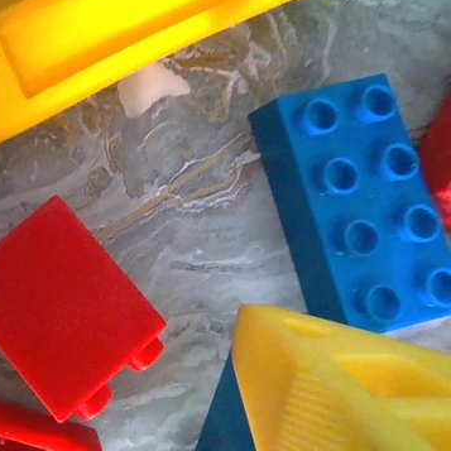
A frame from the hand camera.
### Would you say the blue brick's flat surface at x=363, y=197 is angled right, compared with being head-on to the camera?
yes

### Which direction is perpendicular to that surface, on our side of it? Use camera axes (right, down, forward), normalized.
(0.31, -0.03, -0.95)

